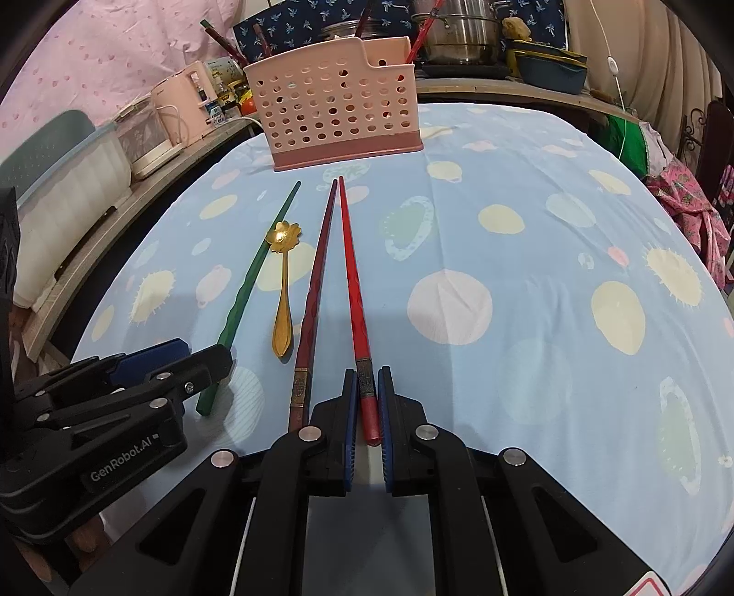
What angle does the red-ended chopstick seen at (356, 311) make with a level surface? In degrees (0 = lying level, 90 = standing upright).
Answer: 1°
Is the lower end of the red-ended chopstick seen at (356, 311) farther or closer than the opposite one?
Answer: closer
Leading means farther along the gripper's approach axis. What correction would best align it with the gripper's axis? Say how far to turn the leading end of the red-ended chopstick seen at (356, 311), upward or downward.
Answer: turn it down by 35°
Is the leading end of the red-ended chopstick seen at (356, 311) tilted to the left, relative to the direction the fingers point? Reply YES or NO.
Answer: YES
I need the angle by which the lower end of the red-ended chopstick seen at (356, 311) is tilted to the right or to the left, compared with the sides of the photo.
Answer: right by 7°
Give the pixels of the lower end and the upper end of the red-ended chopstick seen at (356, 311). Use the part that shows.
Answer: (374, 445) and (340, 176)
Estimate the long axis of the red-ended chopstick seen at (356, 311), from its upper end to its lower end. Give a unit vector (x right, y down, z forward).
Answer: (0.12, 0.73, -0.67)
